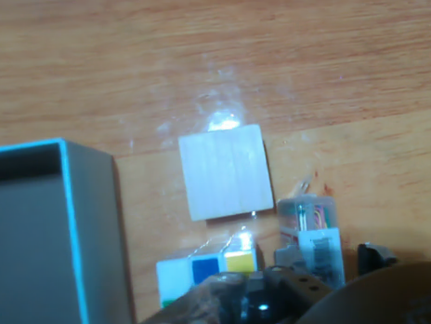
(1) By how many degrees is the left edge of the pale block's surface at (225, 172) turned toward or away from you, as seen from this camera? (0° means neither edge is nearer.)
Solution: Away by 5°.
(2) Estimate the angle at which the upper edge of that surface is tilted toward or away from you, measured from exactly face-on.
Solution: Away by 2°.
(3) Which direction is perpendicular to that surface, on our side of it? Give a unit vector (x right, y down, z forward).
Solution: [-0.10, -0.06, -0.99]
